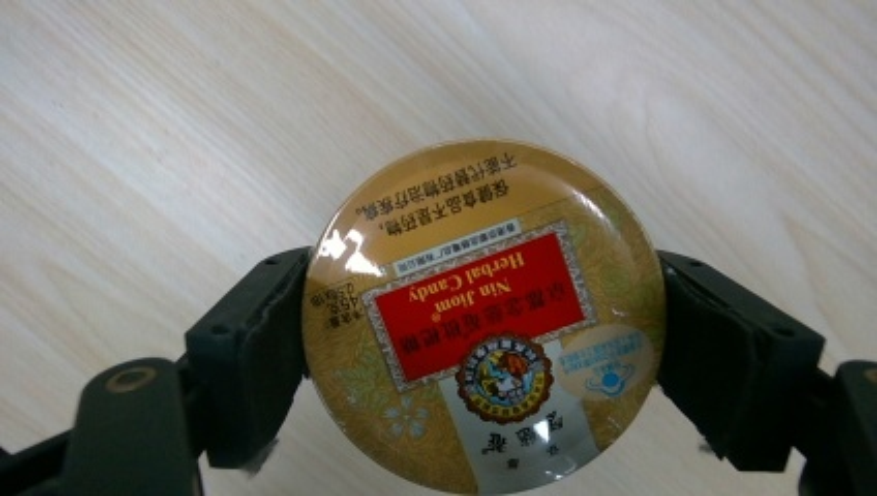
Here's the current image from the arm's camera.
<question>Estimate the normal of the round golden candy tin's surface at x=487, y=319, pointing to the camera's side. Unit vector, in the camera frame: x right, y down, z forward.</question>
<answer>[0.02, 0.08, -1.00]</answer>
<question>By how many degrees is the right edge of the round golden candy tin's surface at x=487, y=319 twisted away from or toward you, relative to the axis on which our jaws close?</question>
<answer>Away by 1 degree.</answer>
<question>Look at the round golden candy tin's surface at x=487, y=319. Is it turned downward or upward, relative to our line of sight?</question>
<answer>Down.</answer>
